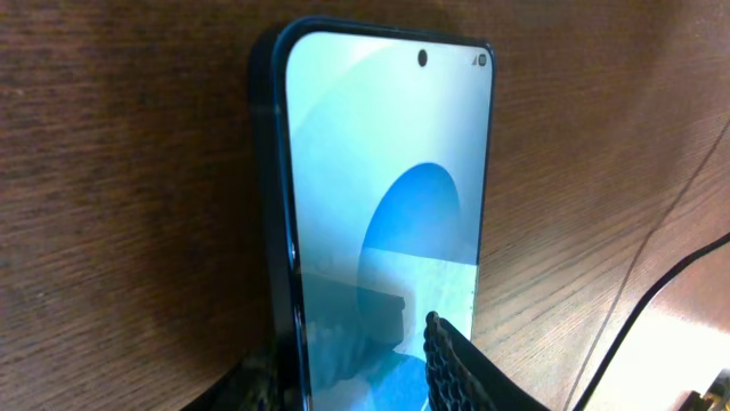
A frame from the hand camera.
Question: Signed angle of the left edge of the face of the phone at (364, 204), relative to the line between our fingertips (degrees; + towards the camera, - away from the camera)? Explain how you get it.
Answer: Normal (right, down, forward): (0.66, 0.21, -0.72)
Line between the fingertips: (1.00, 0.01, 0.00)
Result: 41

